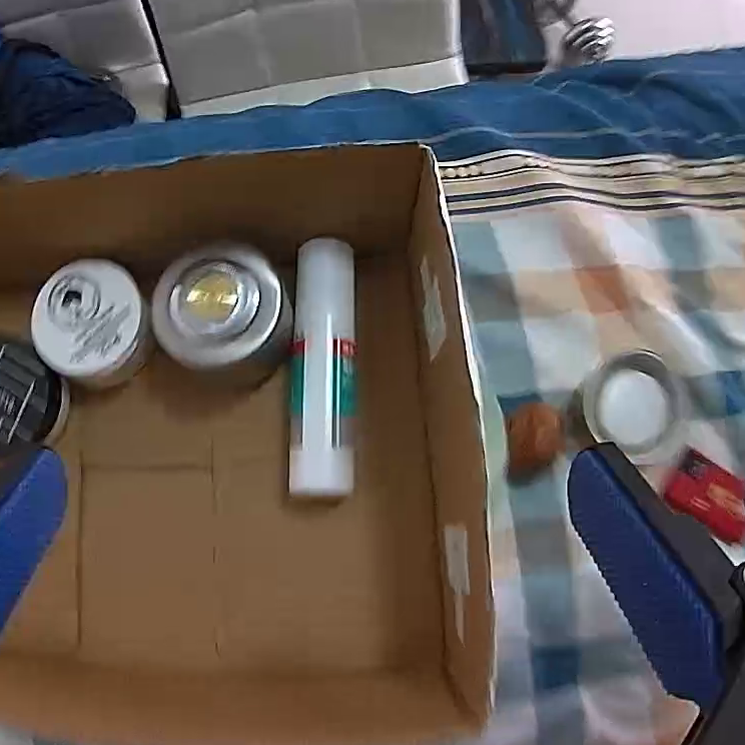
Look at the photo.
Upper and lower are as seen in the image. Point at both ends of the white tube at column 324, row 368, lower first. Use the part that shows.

column 319, row 498 and column 328, row 237

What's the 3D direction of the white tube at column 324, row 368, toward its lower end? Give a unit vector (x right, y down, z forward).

[-0.01, 0.97, -0.24]

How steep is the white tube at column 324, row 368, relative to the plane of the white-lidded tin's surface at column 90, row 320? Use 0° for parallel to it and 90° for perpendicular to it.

2 deg

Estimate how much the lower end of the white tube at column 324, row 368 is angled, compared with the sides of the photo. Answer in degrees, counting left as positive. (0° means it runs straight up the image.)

2

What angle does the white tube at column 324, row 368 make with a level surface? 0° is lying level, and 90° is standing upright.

0 deg

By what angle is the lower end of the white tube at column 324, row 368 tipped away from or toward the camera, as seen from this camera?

toward by 15 deg

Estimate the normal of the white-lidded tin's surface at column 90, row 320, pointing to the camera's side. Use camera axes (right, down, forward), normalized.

[0.08, -0.21, -0.98]

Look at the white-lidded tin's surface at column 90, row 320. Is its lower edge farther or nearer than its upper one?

nearer

